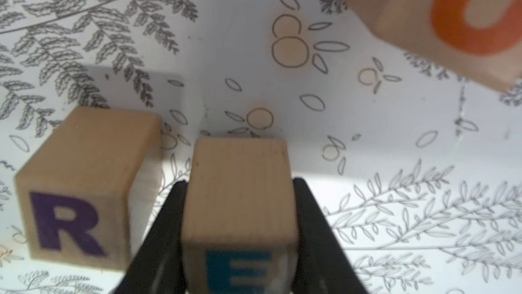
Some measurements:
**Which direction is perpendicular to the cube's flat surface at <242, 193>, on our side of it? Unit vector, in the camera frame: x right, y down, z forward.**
x=0.09, y=-0.63, z=-0.77

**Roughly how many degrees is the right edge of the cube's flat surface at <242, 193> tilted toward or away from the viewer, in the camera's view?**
Away by 4 degrees.

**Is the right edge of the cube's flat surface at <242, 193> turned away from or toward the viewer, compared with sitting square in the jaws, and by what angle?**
Away by 2 degrees.

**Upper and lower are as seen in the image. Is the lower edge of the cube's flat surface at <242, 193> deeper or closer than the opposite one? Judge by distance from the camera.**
Closer.

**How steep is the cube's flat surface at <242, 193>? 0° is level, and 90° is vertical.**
81 degrees.

